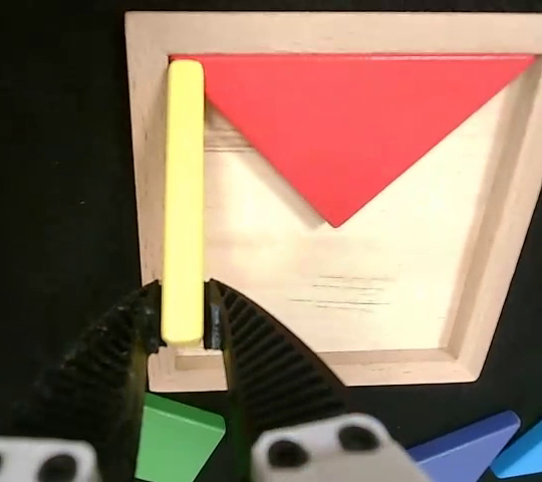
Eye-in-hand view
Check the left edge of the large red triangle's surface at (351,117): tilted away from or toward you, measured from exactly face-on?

toward

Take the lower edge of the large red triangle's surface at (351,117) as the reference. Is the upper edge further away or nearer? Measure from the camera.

nearer

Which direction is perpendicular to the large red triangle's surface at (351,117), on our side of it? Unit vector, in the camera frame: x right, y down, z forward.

[0.19, 0.41, -0.89]

